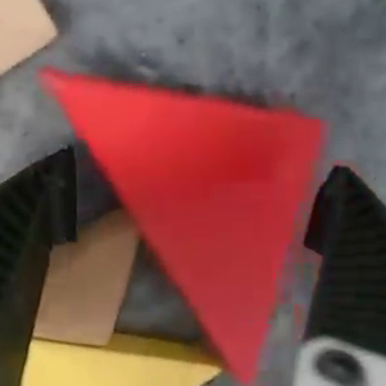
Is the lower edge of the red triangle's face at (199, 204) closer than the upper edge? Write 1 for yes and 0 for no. 0
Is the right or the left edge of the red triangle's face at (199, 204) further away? The right edge.
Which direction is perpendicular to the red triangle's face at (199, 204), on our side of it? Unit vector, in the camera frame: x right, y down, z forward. [0.39, 0.35, -0.85]
